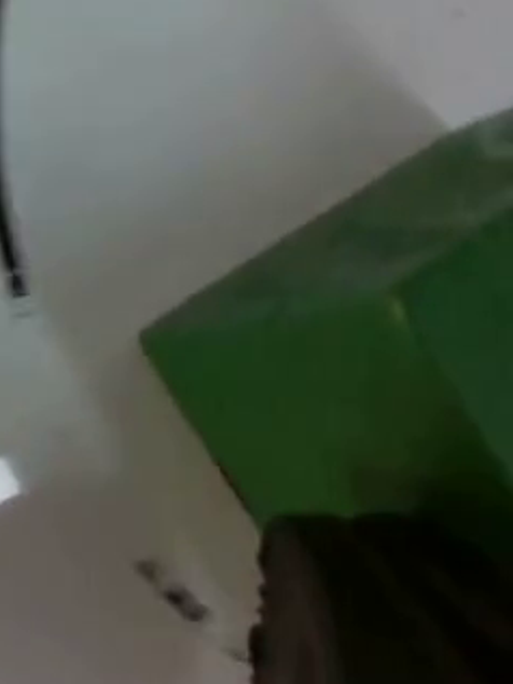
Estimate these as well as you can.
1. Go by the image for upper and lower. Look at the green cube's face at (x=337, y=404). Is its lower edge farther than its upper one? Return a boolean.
true
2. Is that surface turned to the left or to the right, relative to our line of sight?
left
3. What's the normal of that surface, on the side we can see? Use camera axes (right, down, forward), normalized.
x=-0.81, y=0.39, z=-0.44
